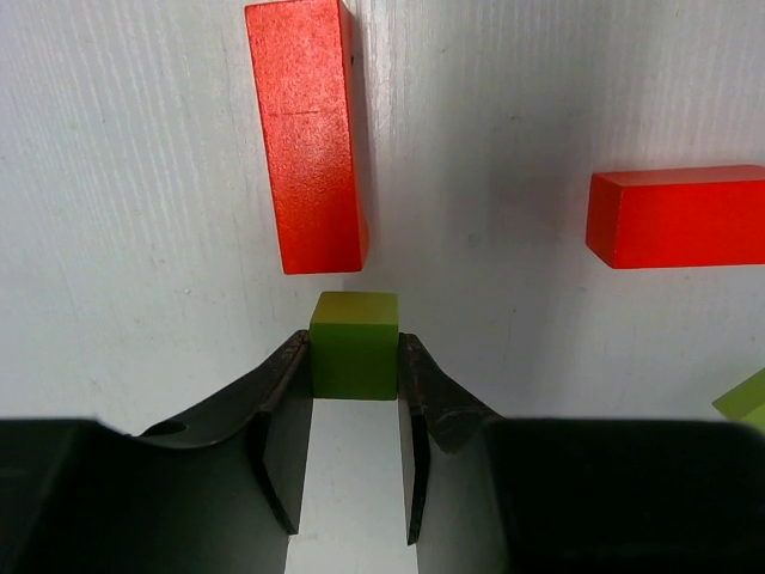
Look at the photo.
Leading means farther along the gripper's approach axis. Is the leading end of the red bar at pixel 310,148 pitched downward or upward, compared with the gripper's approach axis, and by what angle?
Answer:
up by 61 deg
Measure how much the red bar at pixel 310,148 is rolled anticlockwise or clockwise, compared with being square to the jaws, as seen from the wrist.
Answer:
anticlockwise by 5 deg
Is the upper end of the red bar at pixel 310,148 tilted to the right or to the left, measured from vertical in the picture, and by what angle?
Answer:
left by 7 deg
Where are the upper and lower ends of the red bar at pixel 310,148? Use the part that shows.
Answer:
291,1 and 326,274
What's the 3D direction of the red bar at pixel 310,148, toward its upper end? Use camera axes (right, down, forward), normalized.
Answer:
x=-0.08, y=-0.93, z=-0.37
